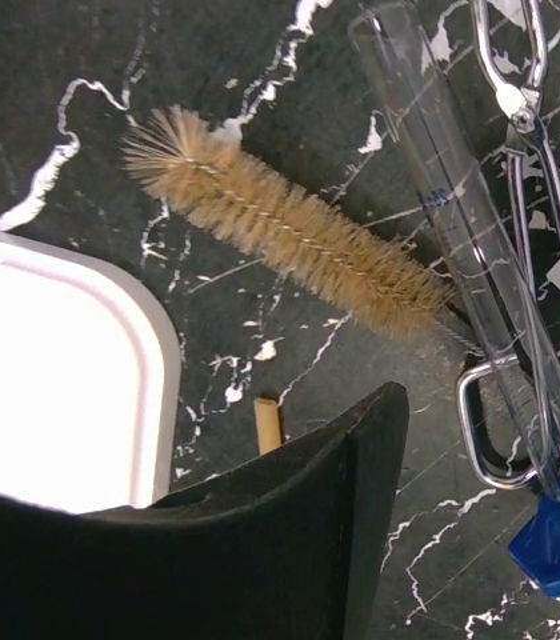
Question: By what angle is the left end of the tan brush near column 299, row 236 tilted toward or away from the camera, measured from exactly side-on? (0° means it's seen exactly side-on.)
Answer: away by 9°

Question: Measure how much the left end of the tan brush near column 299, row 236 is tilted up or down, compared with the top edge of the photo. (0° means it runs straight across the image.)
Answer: up by 32°

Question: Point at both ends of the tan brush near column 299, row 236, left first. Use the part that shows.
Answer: column 131, row 129 and column 436, row 323

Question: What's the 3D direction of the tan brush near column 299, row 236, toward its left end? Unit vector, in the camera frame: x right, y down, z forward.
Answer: (-0.84, -0.53, 0.10)

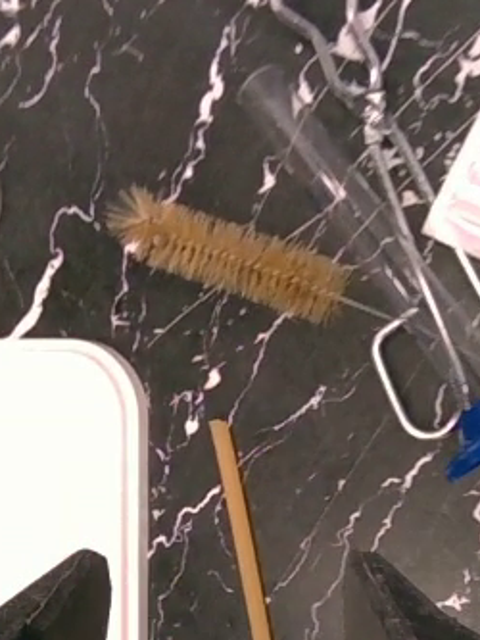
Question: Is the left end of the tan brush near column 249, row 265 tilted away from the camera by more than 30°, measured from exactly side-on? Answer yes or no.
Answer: no

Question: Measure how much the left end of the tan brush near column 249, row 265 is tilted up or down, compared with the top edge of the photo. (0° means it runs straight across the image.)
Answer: up by 19°

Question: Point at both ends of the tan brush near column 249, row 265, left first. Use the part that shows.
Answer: column 106, row 216 and column 388, row 312

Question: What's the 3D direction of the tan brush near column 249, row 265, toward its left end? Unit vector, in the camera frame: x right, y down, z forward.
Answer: (-0.92, -0.32, 0.22)

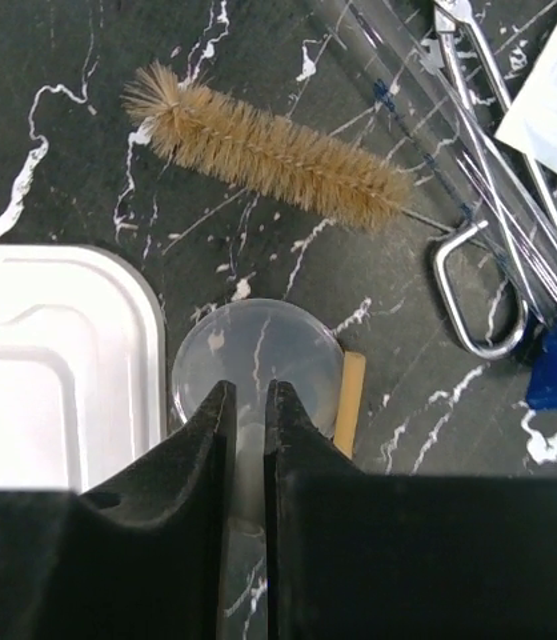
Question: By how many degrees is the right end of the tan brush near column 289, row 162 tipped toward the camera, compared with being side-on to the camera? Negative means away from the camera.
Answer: -2

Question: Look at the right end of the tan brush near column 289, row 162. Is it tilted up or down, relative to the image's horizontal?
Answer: down

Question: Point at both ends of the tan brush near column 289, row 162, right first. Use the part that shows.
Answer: column 450, row 223 and column 121, row 99

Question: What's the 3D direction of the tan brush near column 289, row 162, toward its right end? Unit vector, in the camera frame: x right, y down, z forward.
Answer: (0.94, 0.32, 0.10)

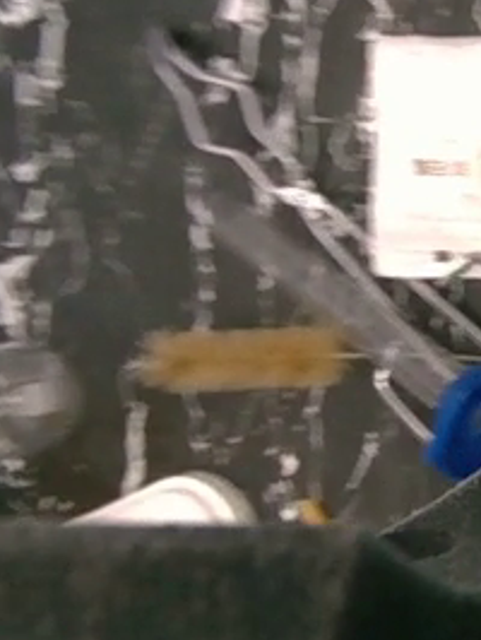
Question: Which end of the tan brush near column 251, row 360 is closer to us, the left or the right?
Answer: right

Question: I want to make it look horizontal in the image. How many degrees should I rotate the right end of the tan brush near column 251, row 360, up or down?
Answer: turn it down by 3°

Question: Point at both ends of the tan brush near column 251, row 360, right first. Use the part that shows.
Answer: column 354, row 355 and column 140, row 365

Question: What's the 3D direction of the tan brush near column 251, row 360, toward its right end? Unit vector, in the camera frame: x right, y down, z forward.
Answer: (0.79, -0.04, -0.61)

